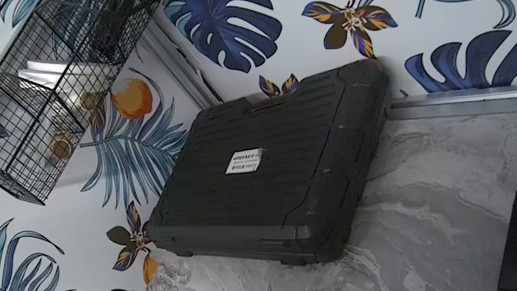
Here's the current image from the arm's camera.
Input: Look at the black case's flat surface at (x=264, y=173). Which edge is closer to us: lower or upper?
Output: Lower
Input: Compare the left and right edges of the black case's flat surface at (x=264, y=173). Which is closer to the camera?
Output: Right
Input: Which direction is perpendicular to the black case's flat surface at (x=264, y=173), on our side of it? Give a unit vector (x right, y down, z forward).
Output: x=-0.54, y=-0.63, z=-0.56
